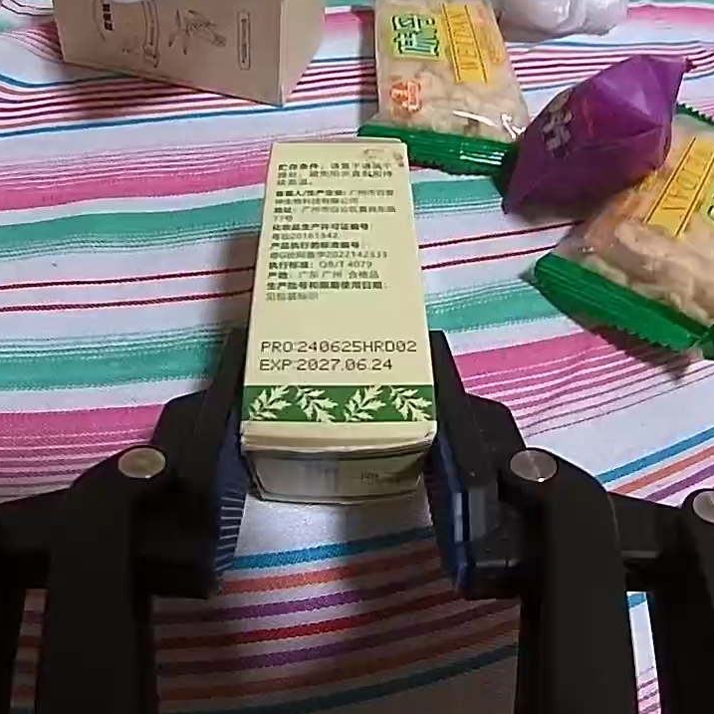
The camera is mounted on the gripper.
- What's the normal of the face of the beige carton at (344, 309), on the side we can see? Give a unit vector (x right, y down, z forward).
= [-0.01, -0.47, -0.88]
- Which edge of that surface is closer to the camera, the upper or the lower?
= lower
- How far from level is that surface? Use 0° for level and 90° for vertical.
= 5°
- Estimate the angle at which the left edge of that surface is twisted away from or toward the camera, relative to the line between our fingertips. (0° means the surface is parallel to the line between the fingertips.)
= 2° away
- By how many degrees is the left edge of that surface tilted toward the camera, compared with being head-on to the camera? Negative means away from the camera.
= -2
